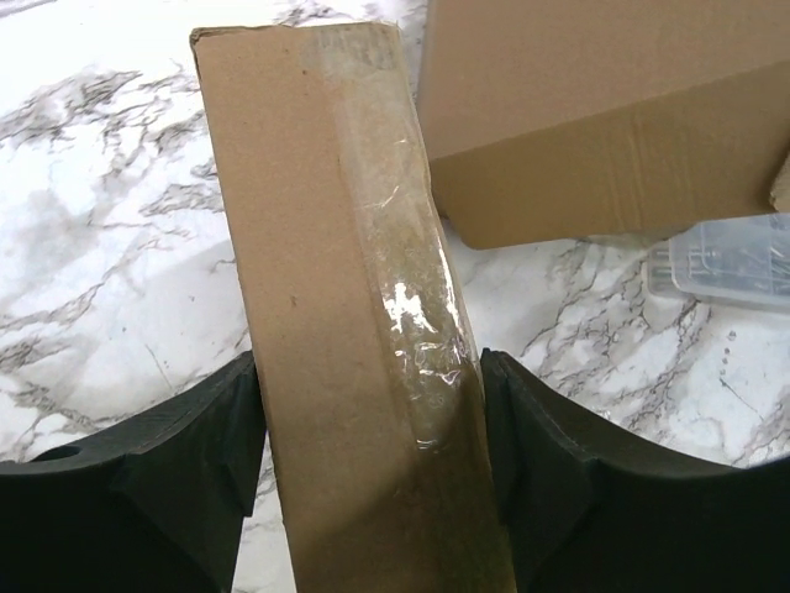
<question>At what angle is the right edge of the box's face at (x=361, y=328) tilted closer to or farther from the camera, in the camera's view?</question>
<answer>farther by 4 degrees</answer>
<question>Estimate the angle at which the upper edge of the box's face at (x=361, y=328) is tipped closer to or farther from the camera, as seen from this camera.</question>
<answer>farther by 6 degrees</answer>
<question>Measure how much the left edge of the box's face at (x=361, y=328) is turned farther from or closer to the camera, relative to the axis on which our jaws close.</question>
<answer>closer by 8 degrees</answer>
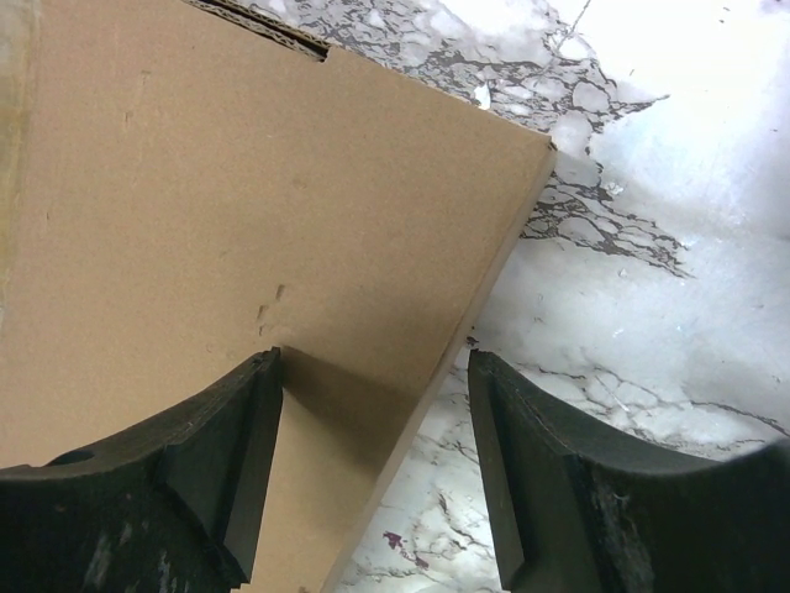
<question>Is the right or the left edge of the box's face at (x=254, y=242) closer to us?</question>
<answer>right</answer>
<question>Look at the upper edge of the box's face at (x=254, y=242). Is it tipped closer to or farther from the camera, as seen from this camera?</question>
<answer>closer</answer>
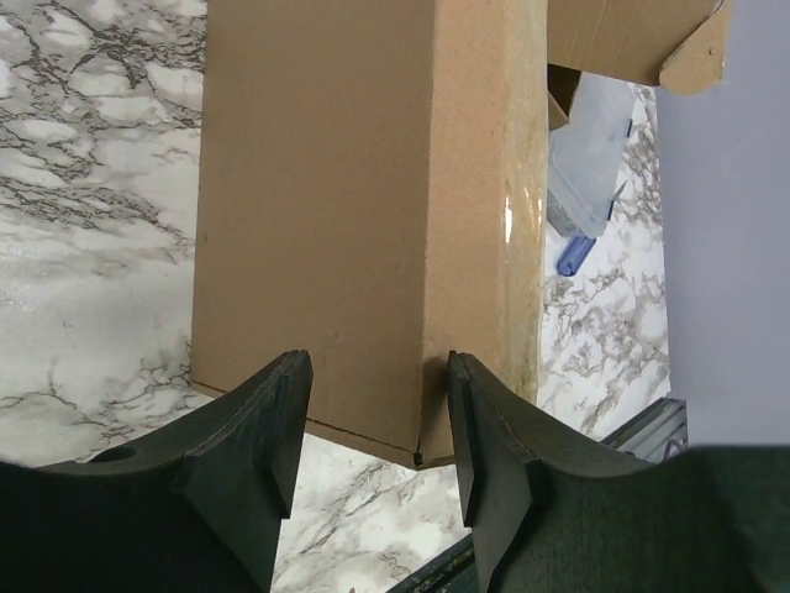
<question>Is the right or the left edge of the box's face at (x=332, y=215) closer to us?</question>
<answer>right</answer>
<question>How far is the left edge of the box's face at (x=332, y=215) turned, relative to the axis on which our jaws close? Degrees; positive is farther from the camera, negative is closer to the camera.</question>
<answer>46</answer>
